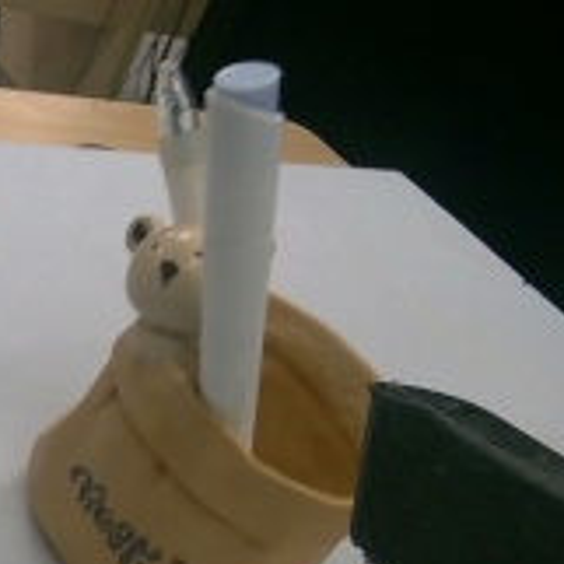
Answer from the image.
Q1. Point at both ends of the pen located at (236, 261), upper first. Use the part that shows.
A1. (245, 63) and (227, 442)

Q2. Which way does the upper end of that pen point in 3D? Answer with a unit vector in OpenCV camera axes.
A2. x=0.06, y=-0.81, z=-0.59

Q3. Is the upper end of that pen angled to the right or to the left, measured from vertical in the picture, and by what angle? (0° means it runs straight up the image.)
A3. 3 degrees right.

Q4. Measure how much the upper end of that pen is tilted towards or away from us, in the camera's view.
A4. 37 degrees towards.

